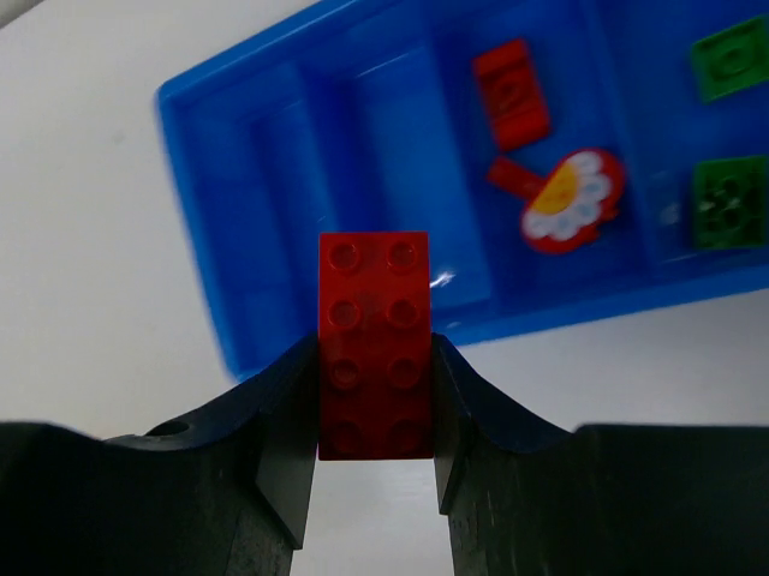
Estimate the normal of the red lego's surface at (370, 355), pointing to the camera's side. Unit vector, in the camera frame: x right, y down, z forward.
(-0.04, -0.20, -0.98)
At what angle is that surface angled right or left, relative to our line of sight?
Left by 4 deg
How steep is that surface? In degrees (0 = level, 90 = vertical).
27 deg
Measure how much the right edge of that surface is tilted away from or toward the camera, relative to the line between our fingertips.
0 deg
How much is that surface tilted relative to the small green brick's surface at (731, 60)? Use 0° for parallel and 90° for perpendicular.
36 deg
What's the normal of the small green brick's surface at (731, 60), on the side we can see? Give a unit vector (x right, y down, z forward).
(-0.54, 0.12, -0.83)
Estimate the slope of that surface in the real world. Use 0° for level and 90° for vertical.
11 deg
